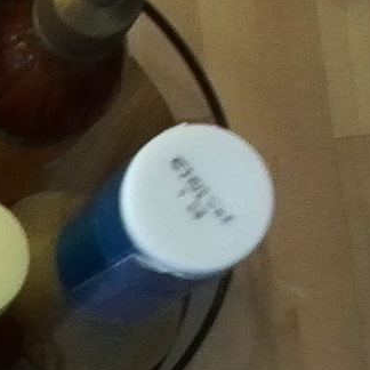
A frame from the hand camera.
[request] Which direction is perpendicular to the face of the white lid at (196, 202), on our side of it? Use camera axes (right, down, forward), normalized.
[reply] x=0.36, y=-0.34, z=-0.87
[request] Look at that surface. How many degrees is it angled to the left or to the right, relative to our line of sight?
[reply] 23° right
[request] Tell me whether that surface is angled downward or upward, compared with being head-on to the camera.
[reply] up
